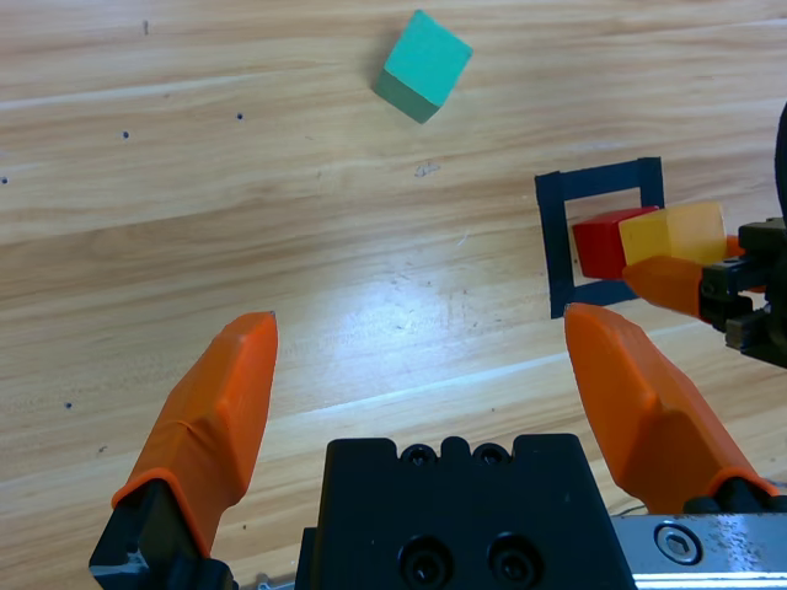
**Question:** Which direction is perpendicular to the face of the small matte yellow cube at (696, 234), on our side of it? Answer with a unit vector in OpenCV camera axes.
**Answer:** [0.16, 0.10, -0.98]

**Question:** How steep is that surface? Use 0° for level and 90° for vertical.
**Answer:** 2°

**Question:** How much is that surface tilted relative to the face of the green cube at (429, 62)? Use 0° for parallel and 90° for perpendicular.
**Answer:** 1°

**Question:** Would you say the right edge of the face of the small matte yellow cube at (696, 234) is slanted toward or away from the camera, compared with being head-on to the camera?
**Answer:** away from the camera

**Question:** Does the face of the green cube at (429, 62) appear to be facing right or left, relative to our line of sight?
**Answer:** right

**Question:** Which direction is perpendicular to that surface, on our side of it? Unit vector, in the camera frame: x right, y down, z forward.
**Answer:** [0.17, 0.10, -0.98]

